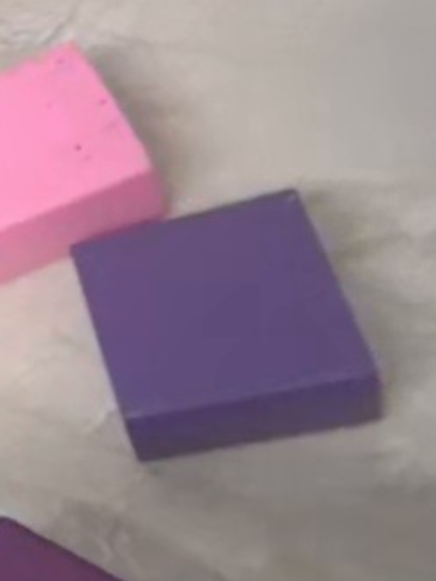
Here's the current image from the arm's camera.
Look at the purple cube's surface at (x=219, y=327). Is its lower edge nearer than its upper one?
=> Yes
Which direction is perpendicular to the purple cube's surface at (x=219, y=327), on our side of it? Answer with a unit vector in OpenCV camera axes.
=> x=-0.09, y=-0.48, z=-0.87
